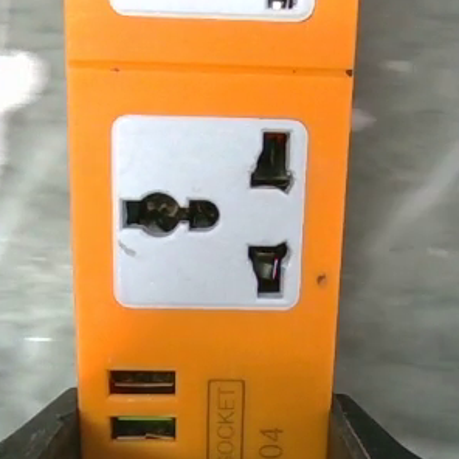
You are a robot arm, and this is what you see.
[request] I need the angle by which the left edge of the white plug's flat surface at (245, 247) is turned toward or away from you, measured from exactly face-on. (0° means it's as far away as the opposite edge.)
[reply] 3° toward.
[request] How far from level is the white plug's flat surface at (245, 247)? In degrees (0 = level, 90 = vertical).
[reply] 9°.
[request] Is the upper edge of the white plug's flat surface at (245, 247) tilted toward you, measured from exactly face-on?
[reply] Yes.
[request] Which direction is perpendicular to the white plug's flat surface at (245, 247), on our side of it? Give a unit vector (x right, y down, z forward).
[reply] x=0.03, y=0.15, z=-0.99
